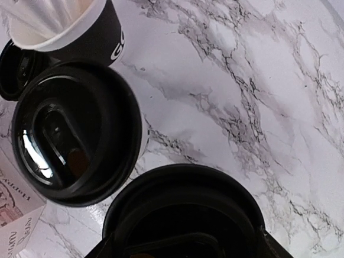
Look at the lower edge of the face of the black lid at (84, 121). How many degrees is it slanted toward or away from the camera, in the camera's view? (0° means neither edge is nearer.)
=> toward the camera by 6°
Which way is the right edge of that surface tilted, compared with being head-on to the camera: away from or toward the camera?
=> toward the camera
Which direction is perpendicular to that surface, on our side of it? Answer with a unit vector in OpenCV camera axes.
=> (-0.08, -0.05, -1.00)
